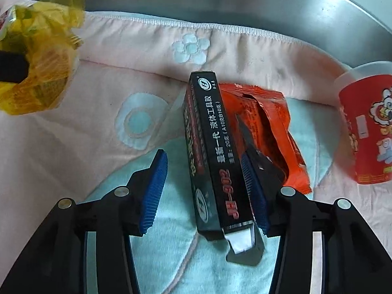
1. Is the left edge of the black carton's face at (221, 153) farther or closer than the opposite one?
Closer
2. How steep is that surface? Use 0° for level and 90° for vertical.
3 degrees
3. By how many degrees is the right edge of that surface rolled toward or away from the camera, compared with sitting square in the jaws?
Away by 7 degrees
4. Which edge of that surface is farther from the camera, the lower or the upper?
Upper
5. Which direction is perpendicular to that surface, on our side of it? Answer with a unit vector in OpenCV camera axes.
(0.09, -0.39, -0.91)
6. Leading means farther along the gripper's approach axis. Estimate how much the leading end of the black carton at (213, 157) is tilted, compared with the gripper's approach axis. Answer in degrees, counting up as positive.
43
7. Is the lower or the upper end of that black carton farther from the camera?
Upper
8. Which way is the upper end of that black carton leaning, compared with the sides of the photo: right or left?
Left
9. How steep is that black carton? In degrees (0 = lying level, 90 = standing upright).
1 degree
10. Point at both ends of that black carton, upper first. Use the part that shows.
(199, 71) and (227, 242)
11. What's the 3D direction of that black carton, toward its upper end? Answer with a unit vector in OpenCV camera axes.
(-0.11, -0.93, 0.34)
